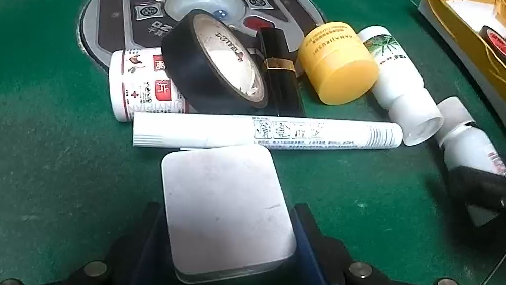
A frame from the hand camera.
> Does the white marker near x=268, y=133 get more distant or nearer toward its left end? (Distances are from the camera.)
Nearer
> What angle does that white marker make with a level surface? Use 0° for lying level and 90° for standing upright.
9°
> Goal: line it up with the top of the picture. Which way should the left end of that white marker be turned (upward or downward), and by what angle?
Turn it 1° down
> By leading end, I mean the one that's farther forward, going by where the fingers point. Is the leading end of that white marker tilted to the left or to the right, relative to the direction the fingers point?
Right
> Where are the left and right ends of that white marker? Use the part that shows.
x=132, y=130 and x=403, y=136
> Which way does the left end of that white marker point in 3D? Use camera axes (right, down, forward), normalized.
[-0.92, -0.01, -0.40]
